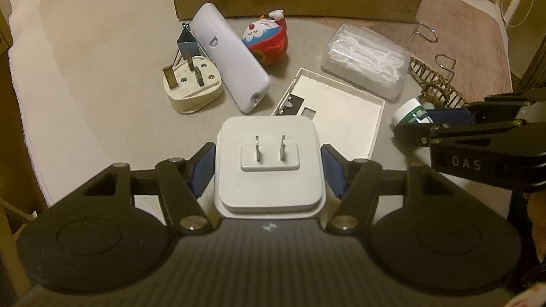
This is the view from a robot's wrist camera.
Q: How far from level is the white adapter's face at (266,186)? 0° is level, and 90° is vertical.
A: 8°
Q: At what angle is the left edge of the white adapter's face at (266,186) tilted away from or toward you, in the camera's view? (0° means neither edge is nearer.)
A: 0°
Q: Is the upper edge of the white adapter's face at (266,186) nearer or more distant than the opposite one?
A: More distant
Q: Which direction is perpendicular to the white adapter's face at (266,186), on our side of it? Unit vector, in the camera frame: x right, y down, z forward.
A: [0.02, -0.56, -0.83]
